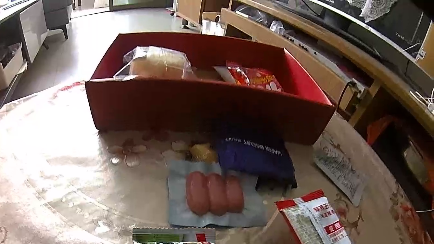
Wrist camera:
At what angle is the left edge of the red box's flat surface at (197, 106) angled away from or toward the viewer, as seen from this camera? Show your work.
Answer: Normal (right, down, forward): x=0.12, y=0.62, z=-0.77
Result: 5 deg toward the viewer
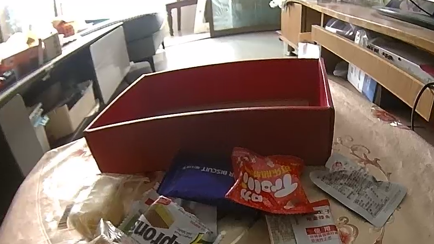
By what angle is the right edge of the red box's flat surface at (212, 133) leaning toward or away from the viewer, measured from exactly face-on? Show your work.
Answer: Normal (right, down, forward): x=-0.21, y=0.47, z=-0.86
Result: 14 deg toward the viewer
